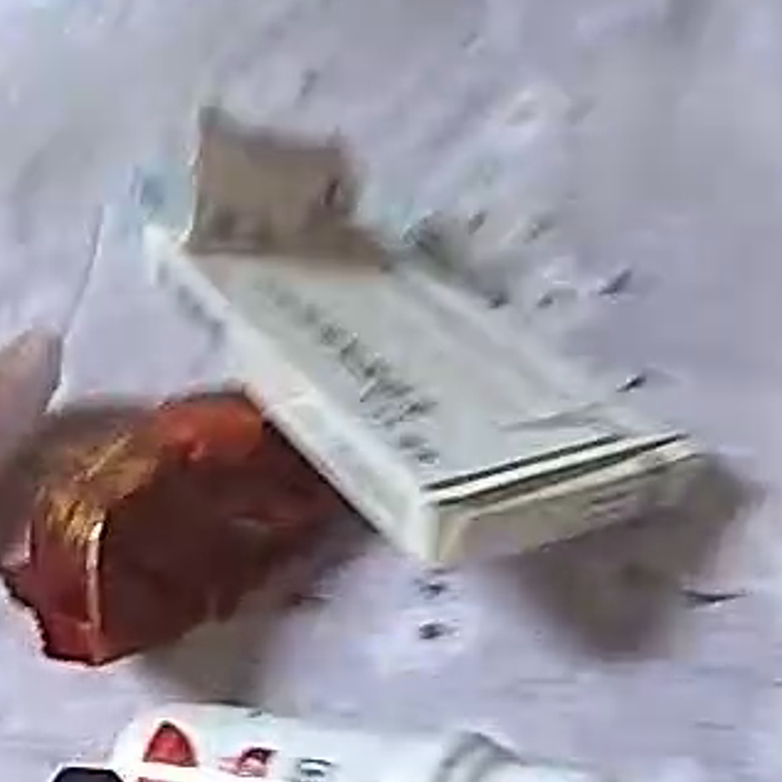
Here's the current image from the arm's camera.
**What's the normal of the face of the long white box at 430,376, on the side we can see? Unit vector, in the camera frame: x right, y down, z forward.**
[0.11, -0.88, -0.45]

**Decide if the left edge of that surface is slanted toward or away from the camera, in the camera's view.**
Toward

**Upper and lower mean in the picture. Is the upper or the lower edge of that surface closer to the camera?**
Lower

